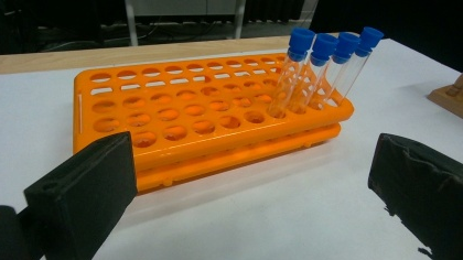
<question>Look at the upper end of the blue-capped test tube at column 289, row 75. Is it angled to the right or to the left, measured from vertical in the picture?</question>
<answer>to the right</answer>
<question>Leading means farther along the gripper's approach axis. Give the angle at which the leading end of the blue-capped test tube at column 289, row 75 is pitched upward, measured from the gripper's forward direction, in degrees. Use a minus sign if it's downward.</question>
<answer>-60</answer>
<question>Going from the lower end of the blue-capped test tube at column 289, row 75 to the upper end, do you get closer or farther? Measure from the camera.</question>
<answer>closer</answer>
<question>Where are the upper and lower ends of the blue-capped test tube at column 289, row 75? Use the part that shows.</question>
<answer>column 305, row 28 and column 274, row 117</answer>
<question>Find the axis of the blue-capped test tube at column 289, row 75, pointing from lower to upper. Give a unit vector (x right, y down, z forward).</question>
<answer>(0.13, -0.68, -0.72)</answer>
